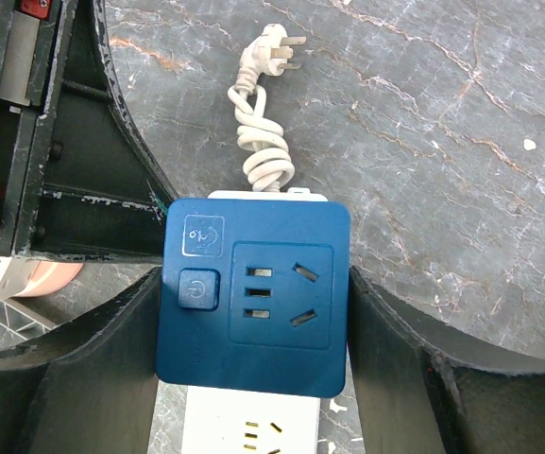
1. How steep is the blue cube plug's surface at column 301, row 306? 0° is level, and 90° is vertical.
7 deg.
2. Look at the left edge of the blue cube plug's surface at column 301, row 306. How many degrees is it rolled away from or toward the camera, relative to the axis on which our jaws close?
Away by 6 deg.
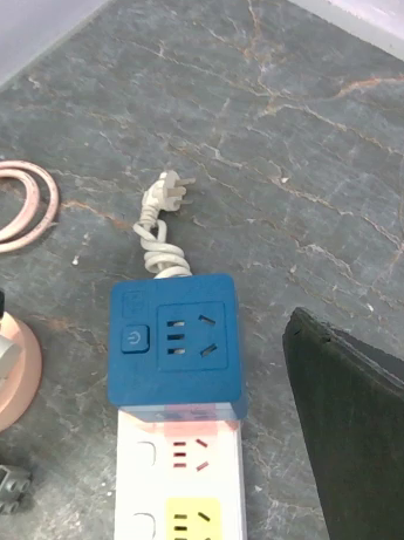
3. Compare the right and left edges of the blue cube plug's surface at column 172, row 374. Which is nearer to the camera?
Right.
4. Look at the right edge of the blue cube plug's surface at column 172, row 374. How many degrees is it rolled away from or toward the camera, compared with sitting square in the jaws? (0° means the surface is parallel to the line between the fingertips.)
Toward by 13 deg.
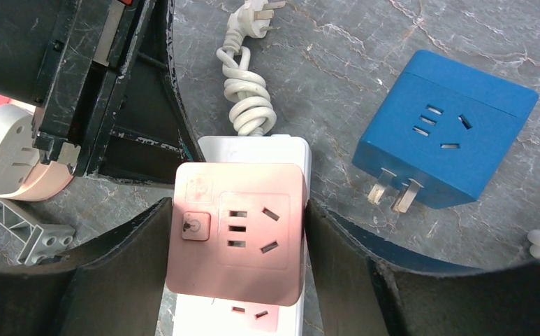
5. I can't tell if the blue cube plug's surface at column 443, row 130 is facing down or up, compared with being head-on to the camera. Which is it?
Up.
